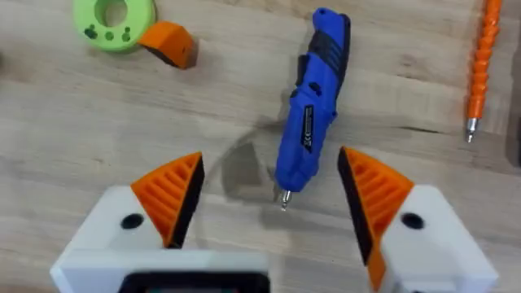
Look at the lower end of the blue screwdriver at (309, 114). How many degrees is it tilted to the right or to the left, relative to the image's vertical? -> 15 deg to the left
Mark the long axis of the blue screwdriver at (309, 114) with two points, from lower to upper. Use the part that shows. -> (284, 209) and (337, 10)
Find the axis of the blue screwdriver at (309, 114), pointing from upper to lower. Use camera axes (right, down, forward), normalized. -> (-0.26, 0.96, 0.00)
